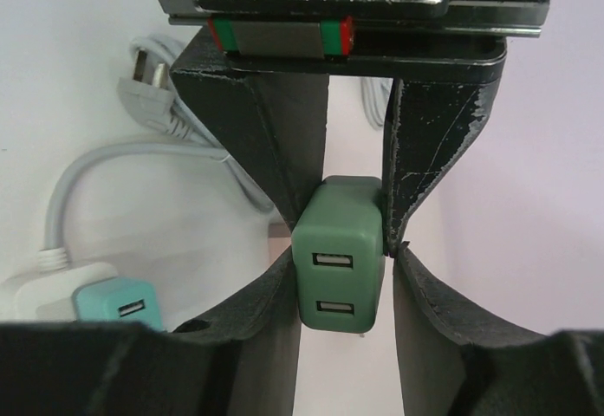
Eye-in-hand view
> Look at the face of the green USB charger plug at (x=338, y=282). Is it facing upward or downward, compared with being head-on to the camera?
down
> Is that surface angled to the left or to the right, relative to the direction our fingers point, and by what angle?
6 degrees left
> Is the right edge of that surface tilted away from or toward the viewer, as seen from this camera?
toward
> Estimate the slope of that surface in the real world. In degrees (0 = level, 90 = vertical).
68 degrees
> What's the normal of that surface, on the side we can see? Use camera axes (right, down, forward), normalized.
(-0.21, 0.49, -0.84)
